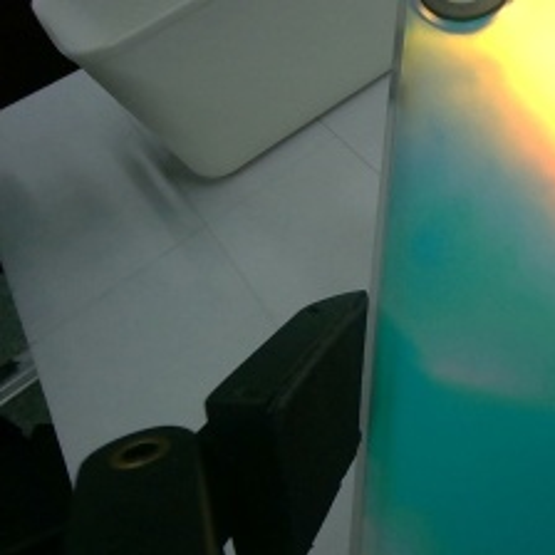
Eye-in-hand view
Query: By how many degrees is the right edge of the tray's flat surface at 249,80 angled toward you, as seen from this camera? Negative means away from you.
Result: -21
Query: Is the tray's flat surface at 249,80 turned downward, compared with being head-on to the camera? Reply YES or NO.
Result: YES
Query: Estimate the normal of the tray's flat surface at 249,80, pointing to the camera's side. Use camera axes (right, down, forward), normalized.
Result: x=0.38, y=0.65, z=-0.66
